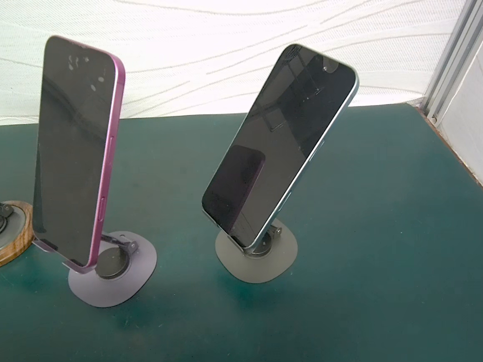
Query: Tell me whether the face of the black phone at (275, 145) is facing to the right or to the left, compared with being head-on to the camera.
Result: Left.
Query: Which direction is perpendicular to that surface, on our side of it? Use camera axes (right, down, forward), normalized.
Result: [-0.53, -0.21, -0.82]
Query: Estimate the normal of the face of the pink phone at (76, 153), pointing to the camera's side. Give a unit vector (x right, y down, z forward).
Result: [-0.38, 0.01, -0.92]
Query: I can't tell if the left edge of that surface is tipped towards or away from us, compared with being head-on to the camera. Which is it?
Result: Away.
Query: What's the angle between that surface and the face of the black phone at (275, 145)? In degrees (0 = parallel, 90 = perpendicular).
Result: 17 degrees.
